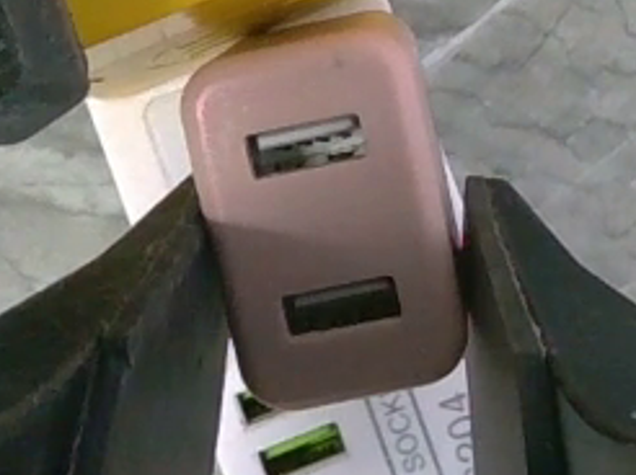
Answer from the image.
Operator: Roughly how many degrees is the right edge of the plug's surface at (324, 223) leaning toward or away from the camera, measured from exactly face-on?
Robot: 4 deg toward the camera.
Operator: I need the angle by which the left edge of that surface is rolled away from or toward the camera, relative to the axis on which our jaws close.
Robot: 0 deg.
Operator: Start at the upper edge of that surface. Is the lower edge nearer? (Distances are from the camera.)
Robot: No.
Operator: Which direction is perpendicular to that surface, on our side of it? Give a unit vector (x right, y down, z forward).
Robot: [-0.08, 0.18, -0.98]
